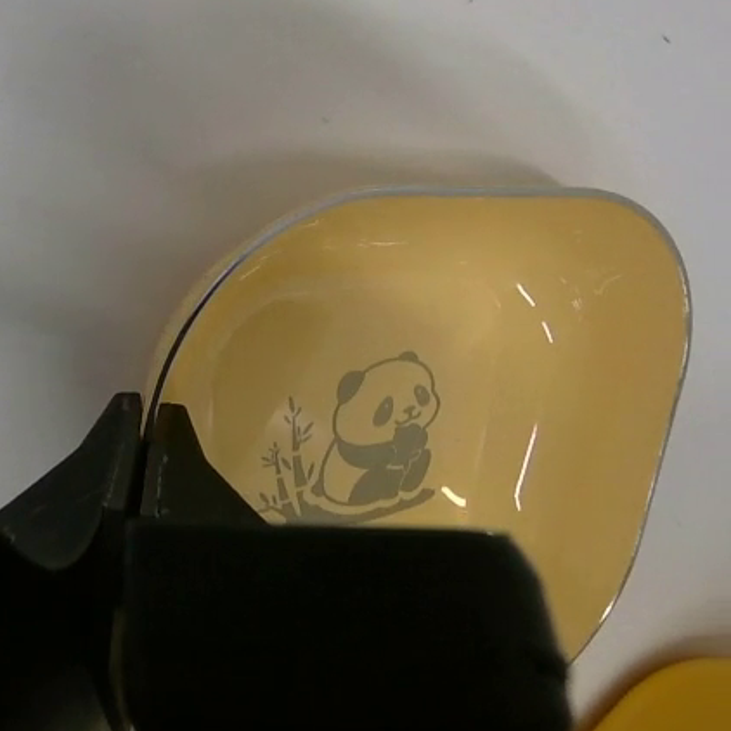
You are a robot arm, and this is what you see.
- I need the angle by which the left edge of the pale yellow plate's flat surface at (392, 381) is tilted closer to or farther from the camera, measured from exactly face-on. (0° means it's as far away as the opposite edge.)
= 31° closer
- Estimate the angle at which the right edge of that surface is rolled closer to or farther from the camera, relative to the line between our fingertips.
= 13° farther
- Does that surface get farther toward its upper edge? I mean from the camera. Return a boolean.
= false
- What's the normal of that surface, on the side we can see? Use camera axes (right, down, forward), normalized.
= (0.45, 0.32, -0.83)
